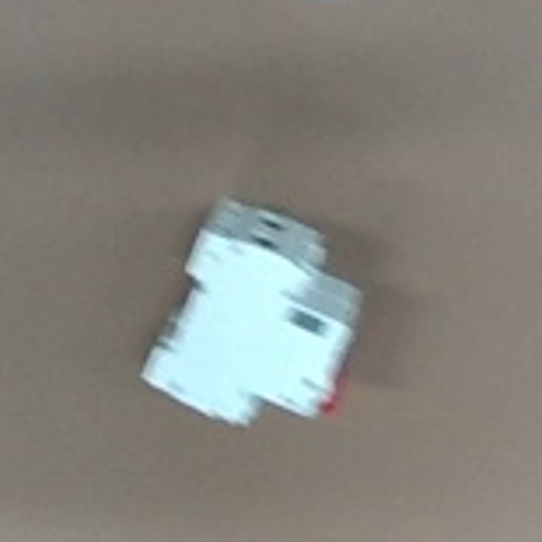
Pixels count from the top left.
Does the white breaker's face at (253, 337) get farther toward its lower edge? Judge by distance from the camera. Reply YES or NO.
YES
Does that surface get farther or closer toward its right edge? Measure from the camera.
Closer.
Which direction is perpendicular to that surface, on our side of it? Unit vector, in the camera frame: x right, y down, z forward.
(-0.17, 0.39, -0.91)
